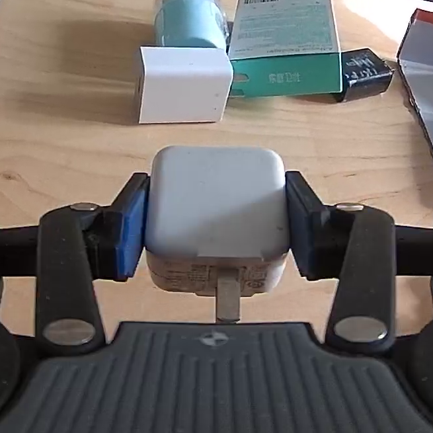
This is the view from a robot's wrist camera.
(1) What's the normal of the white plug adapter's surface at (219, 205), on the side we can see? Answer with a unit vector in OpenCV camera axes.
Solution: (0.03, -0.52, -0.85)
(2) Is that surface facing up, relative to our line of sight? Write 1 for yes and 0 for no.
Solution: 1
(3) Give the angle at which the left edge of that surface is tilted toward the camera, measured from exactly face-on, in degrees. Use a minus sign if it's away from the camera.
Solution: 2
